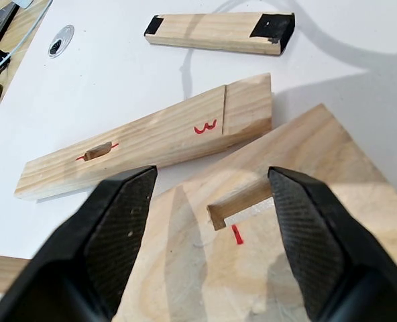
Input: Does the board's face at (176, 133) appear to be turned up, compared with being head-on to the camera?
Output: Yes.
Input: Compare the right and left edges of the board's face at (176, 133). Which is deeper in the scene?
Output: Left.
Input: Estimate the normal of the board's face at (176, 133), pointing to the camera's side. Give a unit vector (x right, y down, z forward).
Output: (-0.44, -0.35, -0.83)
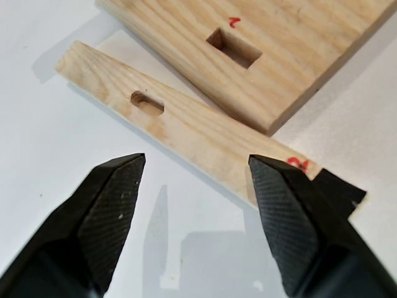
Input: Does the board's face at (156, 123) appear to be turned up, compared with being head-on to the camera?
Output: Yes.
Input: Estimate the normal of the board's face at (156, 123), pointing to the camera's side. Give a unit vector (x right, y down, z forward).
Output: (-0.26, -0.23, -0.94)
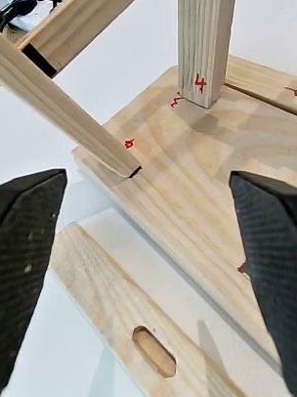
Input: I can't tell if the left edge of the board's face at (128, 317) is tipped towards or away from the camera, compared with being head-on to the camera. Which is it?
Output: Away.
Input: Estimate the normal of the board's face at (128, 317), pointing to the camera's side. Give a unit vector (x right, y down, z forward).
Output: (-0.28, -0.46, -0.84)
